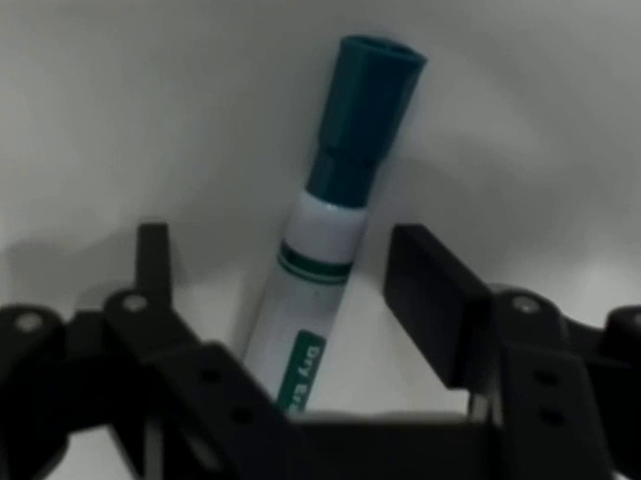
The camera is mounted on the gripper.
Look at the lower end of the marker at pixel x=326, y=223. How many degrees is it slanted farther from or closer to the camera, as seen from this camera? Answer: 22 degrees farther
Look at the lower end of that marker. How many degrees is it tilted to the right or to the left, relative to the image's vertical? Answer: 19 degrees left
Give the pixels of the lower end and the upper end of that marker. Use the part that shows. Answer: x=263, y=402 and x=390, y=40
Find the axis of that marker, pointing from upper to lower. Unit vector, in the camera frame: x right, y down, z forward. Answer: (-0.31, 0.88, 0.37)
